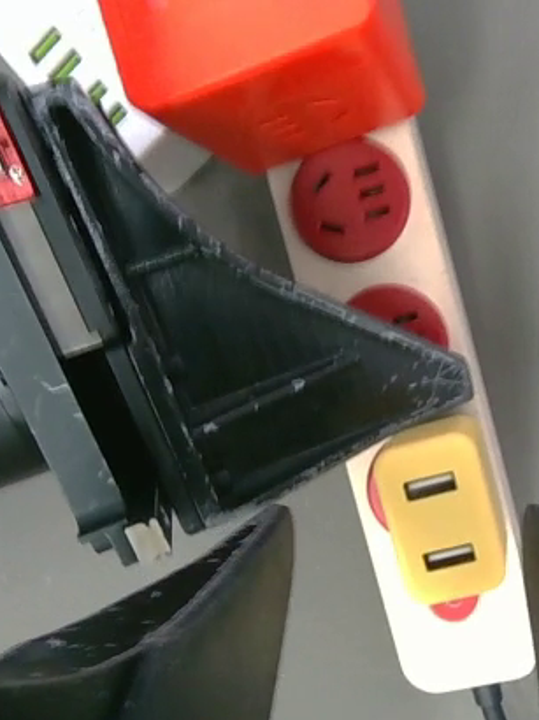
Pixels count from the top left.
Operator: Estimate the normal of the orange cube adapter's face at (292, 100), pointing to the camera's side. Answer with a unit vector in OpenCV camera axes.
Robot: [0.27, 0.95, -0.12]
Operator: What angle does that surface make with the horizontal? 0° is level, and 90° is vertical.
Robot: 88 degrees.
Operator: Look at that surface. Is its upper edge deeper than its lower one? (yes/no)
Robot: No.
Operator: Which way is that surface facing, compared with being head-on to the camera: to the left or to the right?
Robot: Right.
